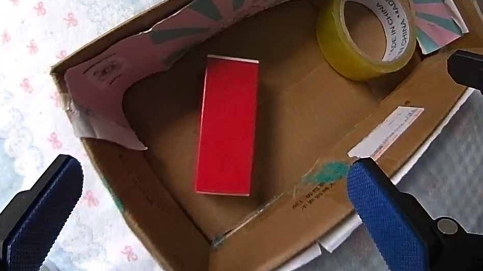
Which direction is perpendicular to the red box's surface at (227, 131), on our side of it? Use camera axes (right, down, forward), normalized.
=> x=0.21, y=-0.05, z=-0.98
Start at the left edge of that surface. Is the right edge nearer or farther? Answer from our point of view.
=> Farther
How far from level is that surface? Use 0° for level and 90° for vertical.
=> 4°
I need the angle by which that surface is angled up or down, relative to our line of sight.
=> Up by 4°
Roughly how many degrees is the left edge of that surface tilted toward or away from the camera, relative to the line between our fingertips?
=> Toward by 7°
